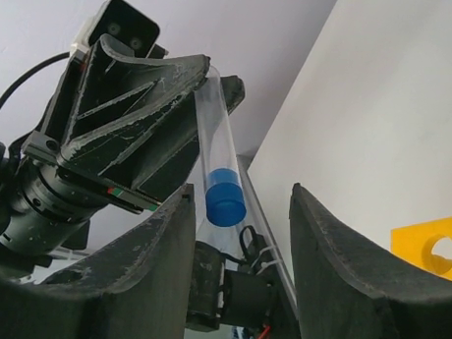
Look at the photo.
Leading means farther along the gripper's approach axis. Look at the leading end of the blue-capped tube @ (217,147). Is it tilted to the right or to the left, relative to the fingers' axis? Left.
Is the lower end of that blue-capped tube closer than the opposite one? Yes.
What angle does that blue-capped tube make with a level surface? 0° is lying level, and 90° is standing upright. 3 degrees.
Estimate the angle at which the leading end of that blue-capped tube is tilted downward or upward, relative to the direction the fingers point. Down by 10 degrees.
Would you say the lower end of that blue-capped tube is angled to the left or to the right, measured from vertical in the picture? Right.
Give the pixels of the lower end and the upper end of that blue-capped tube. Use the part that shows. (228,226) and (205,67)
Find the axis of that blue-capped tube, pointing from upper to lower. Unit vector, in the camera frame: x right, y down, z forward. [0.11, 0.69, -0.71]
